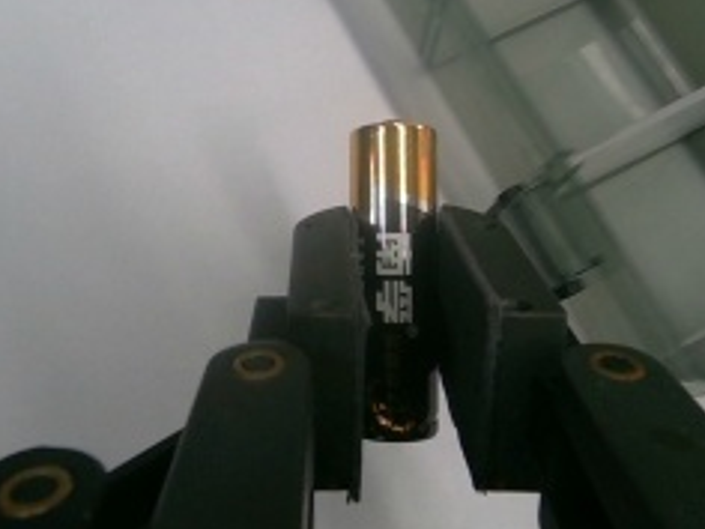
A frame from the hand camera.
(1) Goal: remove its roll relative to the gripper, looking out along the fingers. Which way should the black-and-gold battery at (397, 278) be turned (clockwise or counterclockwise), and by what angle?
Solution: Turn it 1° clockwise.
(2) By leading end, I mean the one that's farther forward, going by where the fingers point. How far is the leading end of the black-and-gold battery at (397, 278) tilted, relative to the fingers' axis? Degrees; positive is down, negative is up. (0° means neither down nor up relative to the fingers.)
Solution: -71
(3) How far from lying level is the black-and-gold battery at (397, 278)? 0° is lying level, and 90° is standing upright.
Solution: 13°.
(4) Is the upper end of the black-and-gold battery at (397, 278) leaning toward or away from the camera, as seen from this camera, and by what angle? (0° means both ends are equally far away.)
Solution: 3° toward.
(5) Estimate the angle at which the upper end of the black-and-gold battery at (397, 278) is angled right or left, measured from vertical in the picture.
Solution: 1° left.
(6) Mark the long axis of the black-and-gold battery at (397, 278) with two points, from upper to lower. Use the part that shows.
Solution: (394, 120) and (401, 440)
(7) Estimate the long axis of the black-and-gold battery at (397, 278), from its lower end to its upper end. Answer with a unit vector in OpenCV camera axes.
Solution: x=-0.02, y=-1.00, z=-0.02
